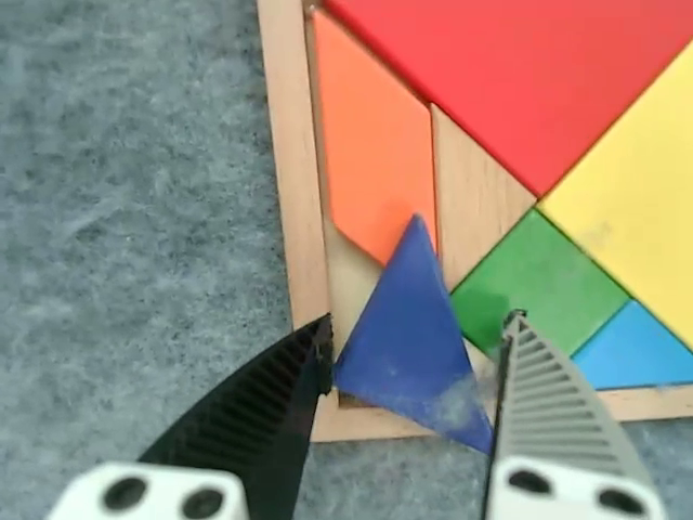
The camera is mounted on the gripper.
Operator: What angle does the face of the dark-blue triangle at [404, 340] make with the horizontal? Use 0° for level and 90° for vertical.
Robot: 3 degrees
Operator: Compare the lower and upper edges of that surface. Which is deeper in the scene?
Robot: lower
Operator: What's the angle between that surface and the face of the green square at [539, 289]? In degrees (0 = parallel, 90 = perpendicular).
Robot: 7 degrees
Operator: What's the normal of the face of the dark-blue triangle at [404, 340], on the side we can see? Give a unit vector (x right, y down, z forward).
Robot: (-0.10, 0.17, -0.98)
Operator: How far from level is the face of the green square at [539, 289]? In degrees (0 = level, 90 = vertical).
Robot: 3 degrees
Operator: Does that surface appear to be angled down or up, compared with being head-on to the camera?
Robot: down
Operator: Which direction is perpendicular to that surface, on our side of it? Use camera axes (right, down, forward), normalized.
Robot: (0.00, 0.22, -0.98)
